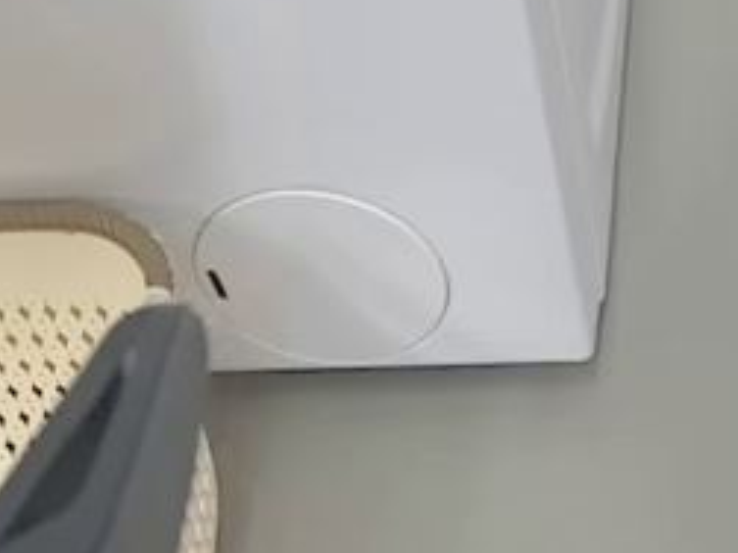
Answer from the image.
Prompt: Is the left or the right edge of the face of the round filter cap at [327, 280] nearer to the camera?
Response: Right.

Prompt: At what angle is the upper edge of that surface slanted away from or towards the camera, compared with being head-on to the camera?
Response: 49° towards.

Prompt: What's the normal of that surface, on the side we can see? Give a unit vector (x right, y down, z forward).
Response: [-0.17, 0.74, -0.65]

